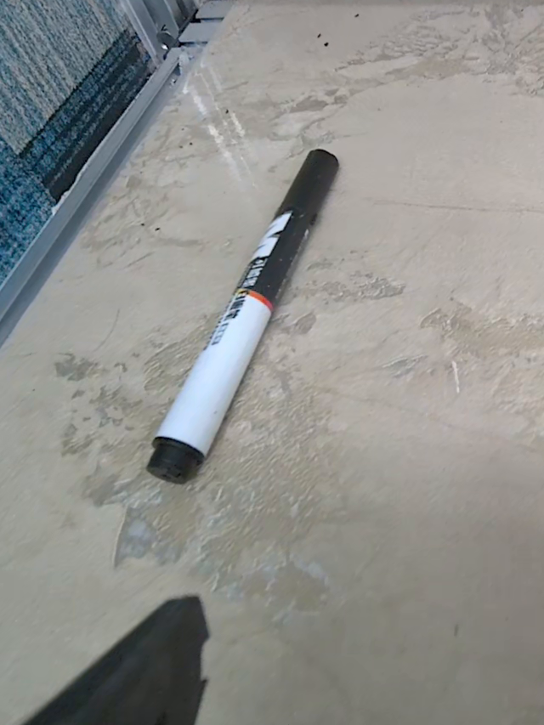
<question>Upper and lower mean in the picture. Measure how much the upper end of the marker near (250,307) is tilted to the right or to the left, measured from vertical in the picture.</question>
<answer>26 deg to the right</answer>
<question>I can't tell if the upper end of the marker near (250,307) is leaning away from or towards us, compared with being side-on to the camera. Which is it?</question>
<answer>away from us</answer>
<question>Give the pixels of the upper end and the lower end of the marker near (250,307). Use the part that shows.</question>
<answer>(327,151) and (164,479)</answer>
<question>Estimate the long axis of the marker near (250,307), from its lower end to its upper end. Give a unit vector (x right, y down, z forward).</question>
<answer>(0.36, -0.83, 0.42)</answer>
